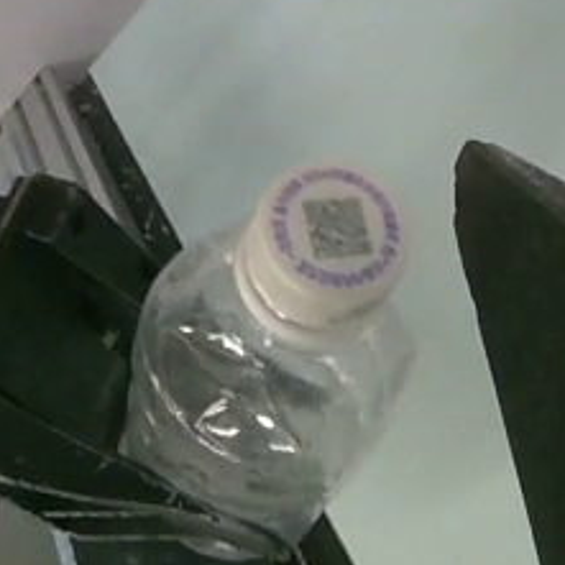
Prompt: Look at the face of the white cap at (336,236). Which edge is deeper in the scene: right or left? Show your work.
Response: Normal (right, down, forward): x=0.26, y=-0.33, z=-0.91
Result: the right edge

